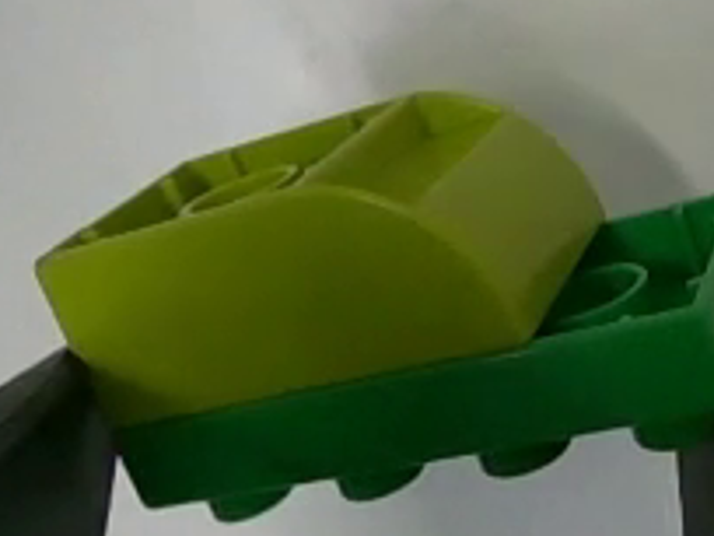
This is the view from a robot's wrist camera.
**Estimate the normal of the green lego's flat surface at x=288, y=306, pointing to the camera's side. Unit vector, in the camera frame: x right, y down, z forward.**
(-0.35, 0.37, -0.86)

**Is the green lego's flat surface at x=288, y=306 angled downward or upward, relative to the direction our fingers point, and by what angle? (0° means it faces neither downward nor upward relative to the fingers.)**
30 deg upward

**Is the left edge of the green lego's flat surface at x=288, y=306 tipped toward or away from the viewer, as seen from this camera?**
Away from the viewer

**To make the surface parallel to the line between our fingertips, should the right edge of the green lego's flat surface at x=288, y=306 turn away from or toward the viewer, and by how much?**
Turn it 17 deg away from the viewer

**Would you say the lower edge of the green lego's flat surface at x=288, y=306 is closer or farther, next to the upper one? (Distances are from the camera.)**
Farther

